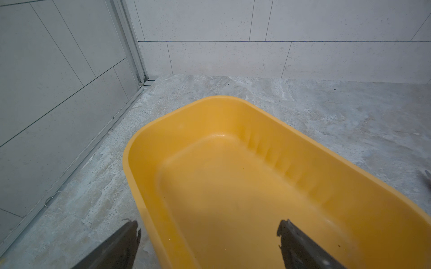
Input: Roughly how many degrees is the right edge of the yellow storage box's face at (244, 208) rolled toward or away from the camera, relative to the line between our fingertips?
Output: 3 degrees toward.
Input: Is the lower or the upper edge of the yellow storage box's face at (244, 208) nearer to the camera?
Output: Lower.
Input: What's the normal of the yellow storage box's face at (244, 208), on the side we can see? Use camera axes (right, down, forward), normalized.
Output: (-0.03, -0.71, -0.70)
